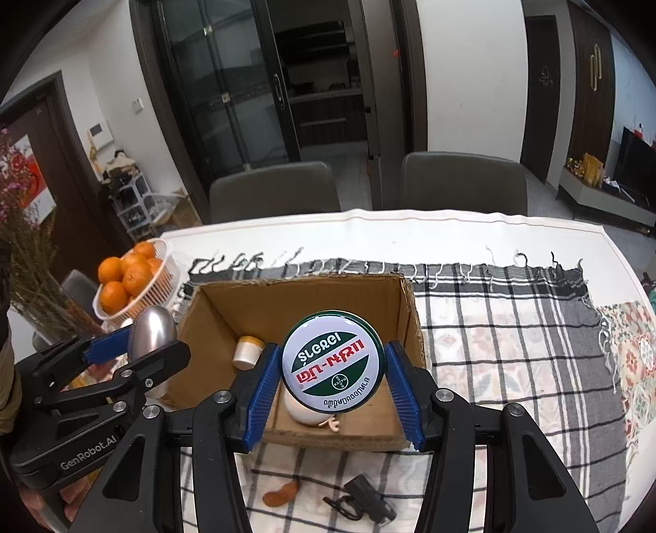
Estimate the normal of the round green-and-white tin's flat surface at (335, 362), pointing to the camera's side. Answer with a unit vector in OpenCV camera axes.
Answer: [-0.13, -0.22, -0.97]
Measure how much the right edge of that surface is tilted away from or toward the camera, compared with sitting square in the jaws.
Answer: 7° toward.
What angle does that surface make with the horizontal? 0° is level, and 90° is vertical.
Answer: 32°.
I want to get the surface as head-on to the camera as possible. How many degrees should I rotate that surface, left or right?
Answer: Turn it 6° right.
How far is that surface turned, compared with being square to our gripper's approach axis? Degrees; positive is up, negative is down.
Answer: 24
